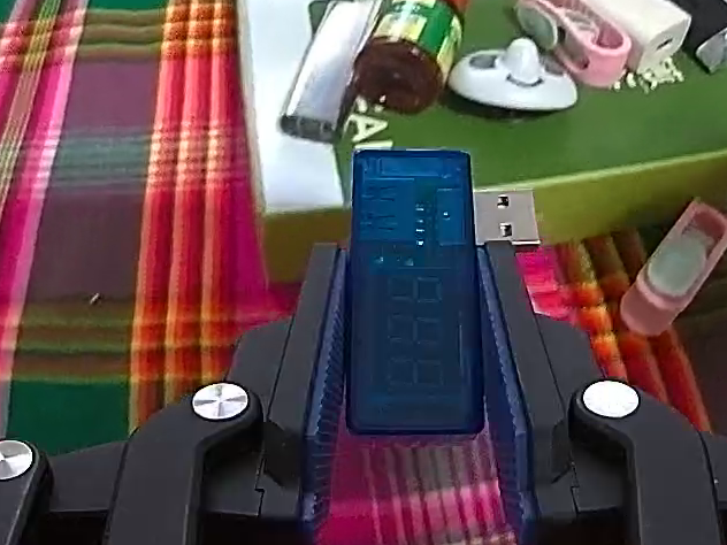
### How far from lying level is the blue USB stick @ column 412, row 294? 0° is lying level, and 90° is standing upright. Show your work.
Ends: upper column 410, row 149; lower column 413, row 437
Axis, lower to upper (right, down, forward): [0.02, -0.94, 0.35]
Up: [0.03, -0.52, -0.86]
Result: 10°.

